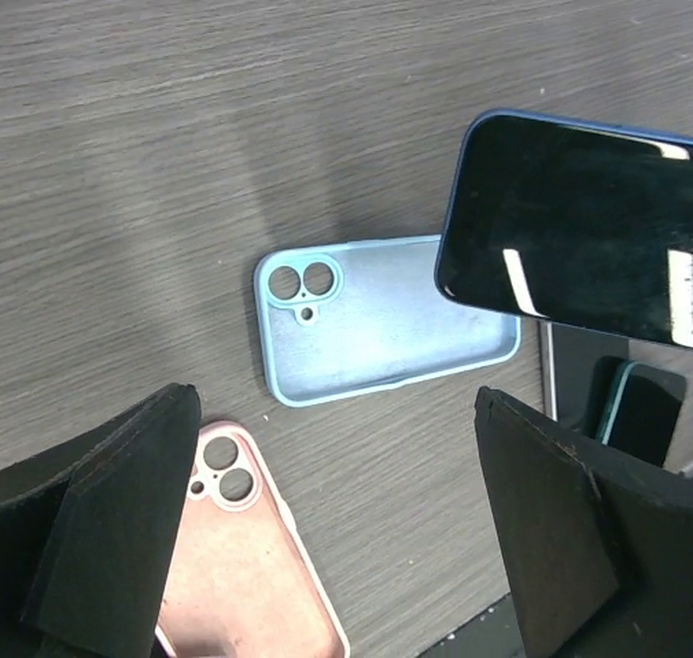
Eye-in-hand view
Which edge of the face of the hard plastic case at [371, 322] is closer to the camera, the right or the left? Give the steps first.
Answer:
Normal (right, down, forward): [0.42, 0.03, -0.91]
Result: left
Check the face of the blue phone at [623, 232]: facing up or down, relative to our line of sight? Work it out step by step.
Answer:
Normal (right, down, forward): [-0.21, 0.45, -0.87]
Result: down
